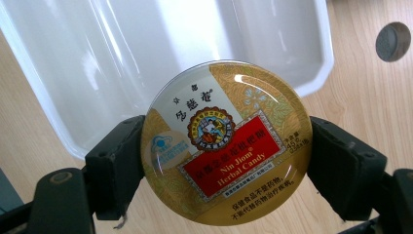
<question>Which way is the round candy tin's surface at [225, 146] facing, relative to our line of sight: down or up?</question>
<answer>Down</answer>
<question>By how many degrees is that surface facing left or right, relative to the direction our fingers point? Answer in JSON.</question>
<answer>{"direction": "right", "degrees": 1}</answer>
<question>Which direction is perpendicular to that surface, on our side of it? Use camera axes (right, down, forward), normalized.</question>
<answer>x=0.03, y=0.20, z=-0.98</answer>
